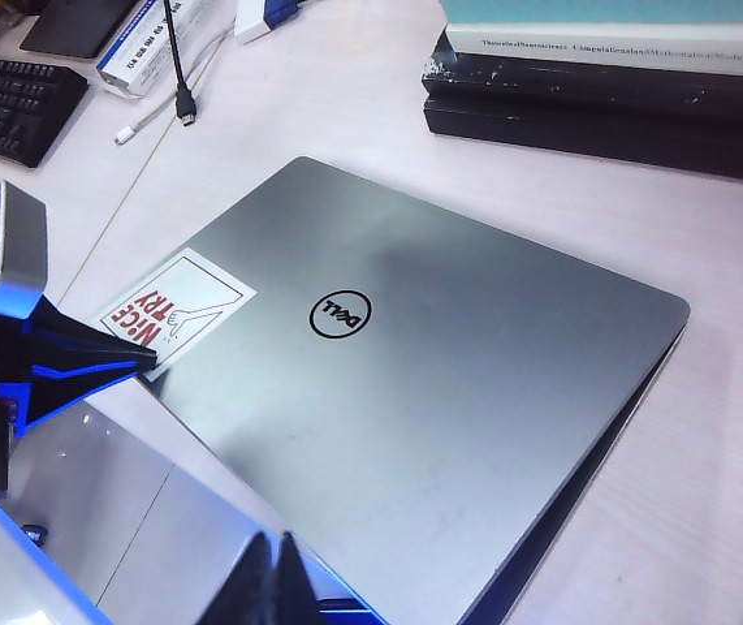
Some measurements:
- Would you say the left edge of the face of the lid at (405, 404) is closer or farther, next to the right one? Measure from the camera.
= Farther.
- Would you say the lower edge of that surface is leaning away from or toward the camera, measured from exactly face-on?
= Toward.
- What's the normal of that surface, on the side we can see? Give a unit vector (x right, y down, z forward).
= (-0.19, -0.64, -0.75)
